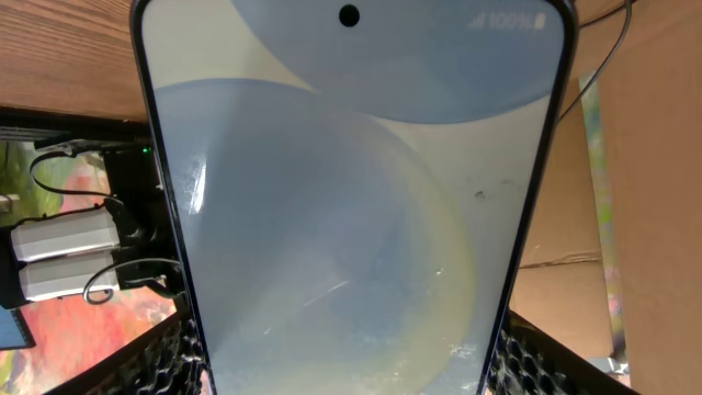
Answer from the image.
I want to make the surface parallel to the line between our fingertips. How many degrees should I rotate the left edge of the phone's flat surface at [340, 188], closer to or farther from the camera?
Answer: Turn it 1 degree closer to the camera
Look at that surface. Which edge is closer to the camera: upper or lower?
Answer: Upper
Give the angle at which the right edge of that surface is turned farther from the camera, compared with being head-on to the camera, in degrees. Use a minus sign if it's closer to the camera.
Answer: -3
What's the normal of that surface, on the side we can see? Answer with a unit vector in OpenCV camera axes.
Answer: x=-0.02, y=0.38, z=-0.93
